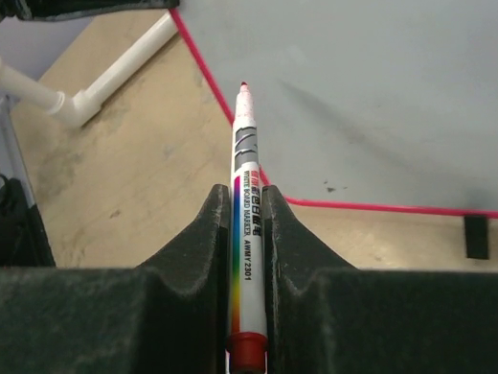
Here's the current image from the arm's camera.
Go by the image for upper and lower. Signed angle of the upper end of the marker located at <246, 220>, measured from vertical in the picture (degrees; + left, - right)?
1
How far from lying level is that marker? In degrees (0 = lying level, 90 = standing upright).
23°
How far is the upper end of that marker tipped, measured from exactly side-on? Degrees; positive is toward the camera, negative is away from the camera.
-53
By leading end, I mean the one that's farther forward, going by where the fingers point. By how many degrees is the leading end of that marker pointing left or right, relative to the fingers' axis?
left by 1°
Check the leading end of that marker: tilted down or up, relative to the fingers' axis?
down
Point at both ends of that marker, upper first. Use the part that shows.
<245, 82> and <247, 373>
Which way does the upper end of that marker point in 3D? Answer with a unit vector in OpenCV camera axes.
(-0.01, -0.64, 0.77)
